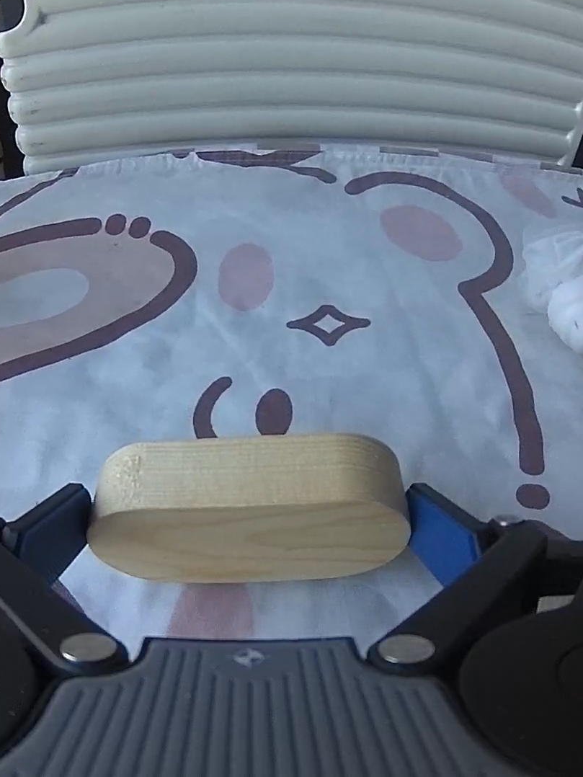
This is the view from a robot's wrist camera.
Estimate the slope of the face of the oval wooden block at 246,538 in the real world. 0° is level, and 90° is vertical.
76°
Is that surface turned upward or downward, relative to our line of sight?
downward
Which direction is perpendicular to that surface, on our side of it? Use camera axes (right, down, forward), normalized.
[0.05, 0.64, -0.76]
